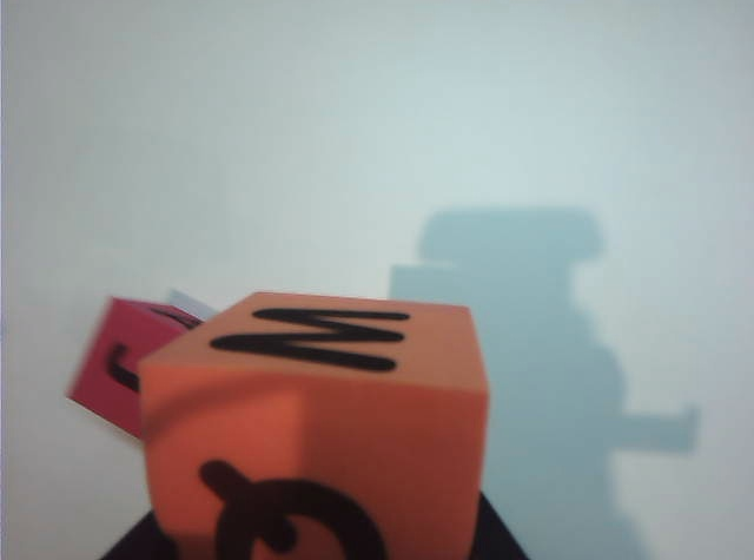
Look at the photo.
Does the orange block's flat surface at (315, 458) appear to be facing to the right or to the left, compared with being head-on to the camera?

left

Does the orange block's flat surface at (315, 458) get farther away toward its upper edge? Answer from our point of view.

no

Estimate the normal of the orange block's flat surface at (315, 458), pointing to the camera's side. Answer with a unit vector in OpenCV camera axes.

[-0.07, 0.14, -0.99]

